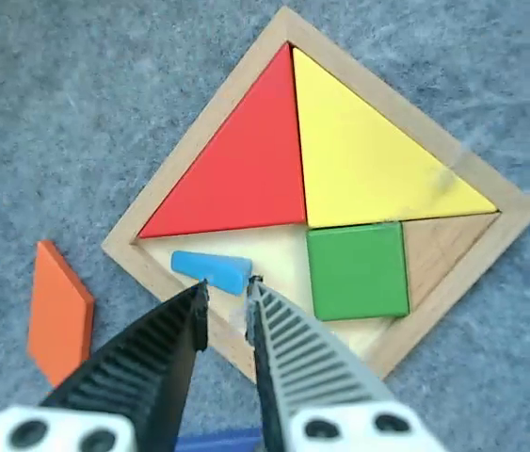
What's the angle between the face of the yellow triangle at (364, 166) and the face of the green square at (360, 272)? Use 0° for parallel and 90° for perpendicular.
2°.
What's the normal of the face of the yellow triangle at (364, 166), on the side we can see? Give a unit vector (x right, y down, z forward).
[-0.05, 0.06, -1.00]
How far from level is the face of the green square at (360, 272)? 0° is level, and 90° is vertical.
2°.
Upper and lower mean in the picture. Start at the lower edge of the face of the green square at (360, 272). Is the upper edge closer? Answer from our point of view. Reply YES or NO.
YES
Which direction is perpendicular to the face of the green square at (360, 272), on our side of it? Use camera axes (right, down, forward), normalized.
[-0.04, 0.09, -0.99]
